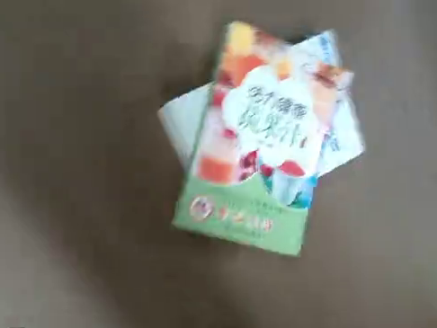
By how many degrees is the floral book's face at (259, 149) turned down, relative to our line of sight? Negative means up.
-4

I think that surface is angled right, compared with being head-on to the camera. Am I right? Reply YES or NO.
YES

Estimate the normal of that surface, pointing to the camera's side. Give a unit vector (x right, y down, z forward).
[0.45, -0.03, -0.89]

